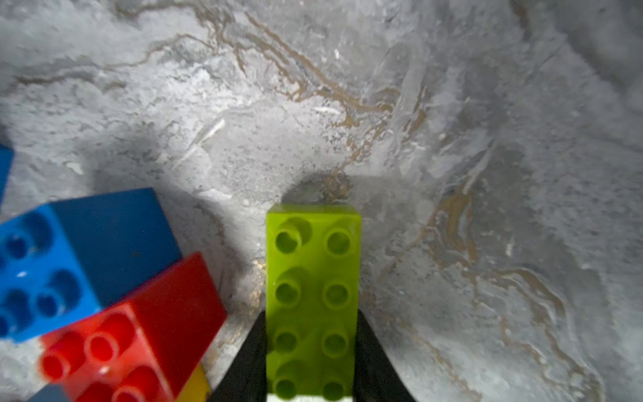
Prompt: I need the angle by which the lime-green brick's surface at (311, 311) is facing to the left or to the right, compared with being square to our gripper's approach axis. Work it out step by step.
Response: Normal (right, down, forward): [0.02, 0.10, -0.99]
Fingers: [-0.03, -0.46, 0.89]
Result: 1 deg left

